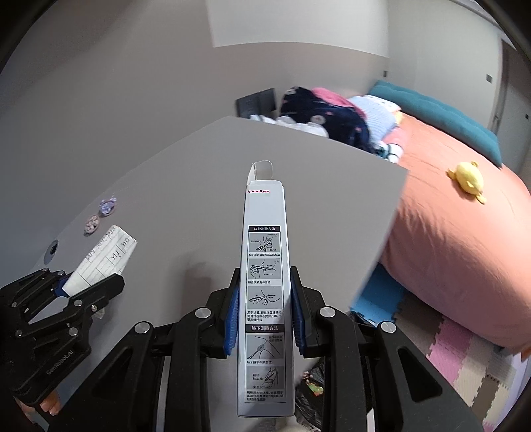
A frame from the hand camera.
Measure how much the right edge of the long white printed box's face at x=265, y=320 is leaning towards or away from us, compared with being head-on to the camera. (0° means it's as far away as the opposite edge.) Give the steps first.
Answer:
Normal (right, down, forward): x=-0.02, y=-0.62, z=-0.78
Result: 1° towards
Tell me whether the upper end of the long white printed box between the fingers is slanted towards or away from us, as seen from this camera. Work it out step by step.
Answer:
Ends: upper x=262, y=160; lower x=269, y=417
Axis, lower to upper (right, down, forward): x=-0.03, y=-0.79, z=0.62
Result: Away
